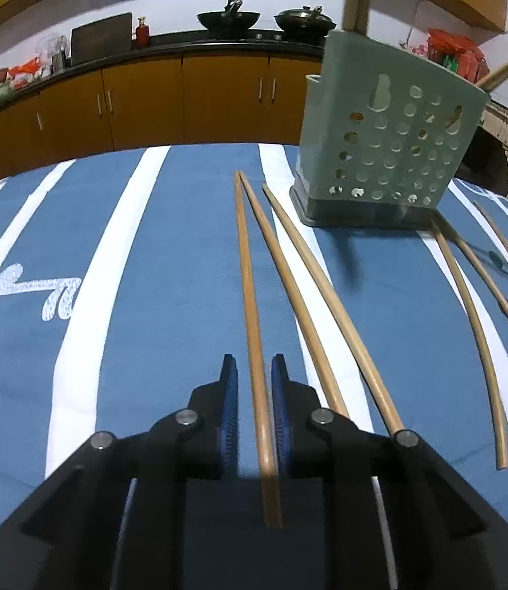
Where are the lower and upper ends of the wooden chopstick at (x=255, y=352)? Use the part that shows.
(x=275, y=529) and (x=236, y=172)
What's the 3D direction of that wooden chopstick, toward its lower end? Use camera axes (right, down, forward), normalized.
[0.09, 0.80, -0.59]
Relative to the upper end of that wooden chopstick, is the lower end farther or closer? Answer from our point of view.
closer
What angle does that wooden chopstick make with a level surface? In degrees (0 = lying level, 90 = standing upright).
1°
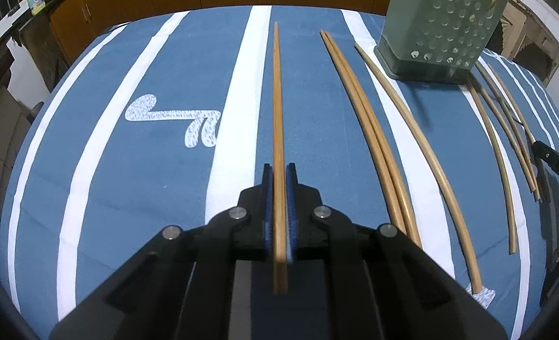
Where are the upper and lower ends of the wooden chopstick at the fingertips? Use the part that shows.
(x=276, y=22) and (x=281, y=294)
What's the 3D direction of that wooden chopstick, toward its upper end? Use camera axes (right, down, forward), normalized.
[-0.02, -0.88, 0.47]
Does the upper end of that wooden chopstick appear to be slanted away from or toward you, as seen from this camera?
away
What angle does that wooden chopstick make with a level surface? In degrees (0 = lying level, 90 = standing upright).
3°
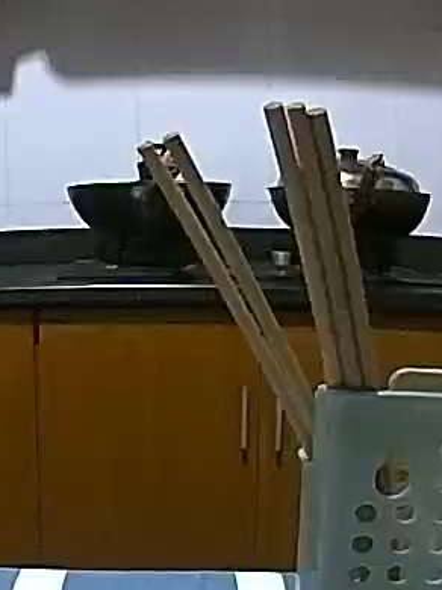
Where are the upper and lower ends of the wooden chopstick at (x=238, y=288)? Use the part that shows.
(x=156, y=139) and (x=316, y=441)
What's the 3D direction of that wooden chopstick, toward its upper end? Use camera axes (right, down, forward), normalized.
[-0.45, -0.85, -0.27]
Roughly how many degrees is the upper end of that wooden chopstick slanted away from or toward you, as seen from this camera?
16° toward
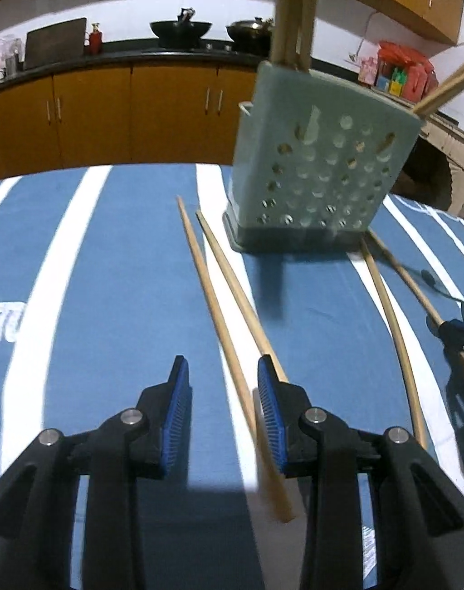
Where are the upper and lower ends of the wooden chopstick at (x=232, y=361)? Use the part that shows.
(x=178, y=197) and (x=289, y=521)
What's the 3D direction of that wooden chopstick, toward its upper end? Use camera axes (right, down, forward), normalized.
[-0.30, -0.77, 0.57]
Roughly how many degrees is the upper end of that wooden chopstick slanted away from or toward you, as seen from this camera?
33° away
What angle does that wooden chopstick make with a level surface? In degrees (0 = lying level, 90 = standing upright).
1°
